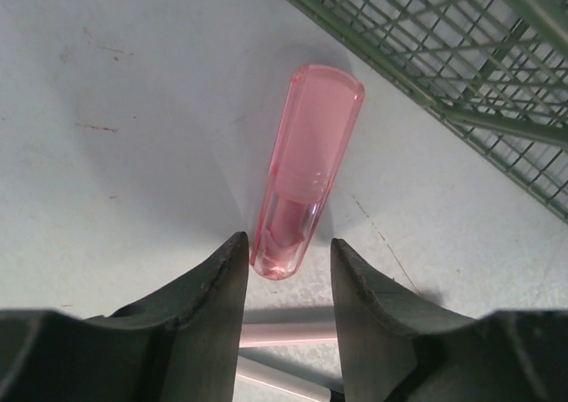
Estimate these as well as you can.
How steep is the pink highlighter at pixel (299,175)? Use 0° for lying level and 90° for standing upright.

6°

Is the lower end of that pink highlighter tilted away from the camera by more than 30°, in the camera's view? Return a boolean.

false

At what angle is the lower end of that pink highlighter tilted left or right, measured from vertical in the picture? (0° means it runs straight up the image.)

16° left

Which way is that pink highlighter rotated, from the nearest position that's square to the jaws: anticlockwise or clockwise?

clockwise

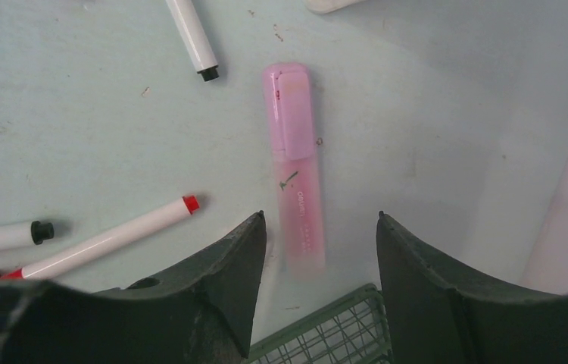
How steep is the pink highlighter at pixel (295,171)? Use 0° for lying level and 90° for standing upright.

3°

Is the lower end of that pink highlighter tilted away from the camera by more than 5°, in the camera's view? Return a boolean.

true

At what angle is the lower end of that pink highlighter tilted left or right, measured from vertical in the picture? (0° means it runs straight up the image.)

7° right

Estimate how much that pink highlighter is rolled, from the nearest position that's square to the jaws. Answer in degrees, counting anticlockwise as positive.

6

